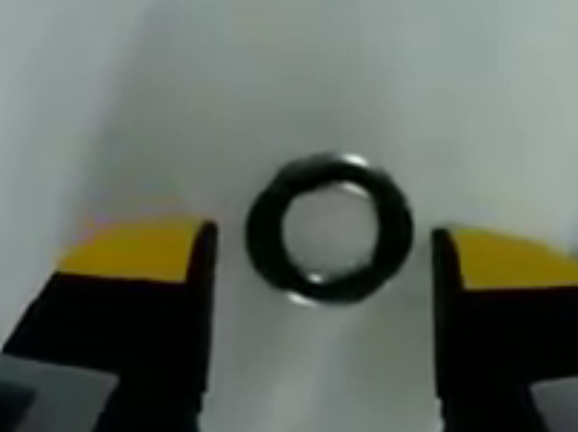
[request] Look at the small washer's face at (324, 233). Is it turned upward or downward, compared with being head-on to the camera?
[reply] Down
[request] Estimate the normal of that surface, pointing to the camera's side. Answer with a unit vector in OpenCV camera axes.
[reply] x=-0.04, y=0.21, z=-0.98
